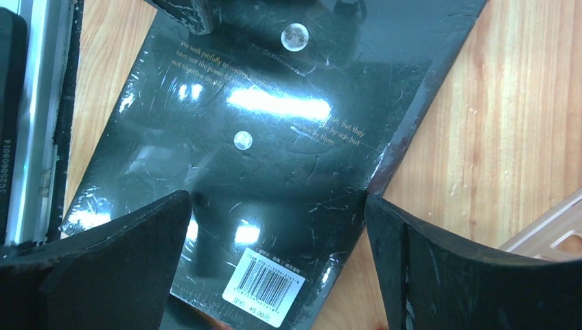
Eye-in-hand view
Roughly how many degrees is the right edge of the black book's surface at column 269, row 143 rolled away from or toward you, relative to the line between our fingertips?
3 degrees toward
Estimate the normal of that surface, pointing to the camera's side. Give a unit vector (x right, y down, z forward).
(-0.06, 0.04, -1.00)
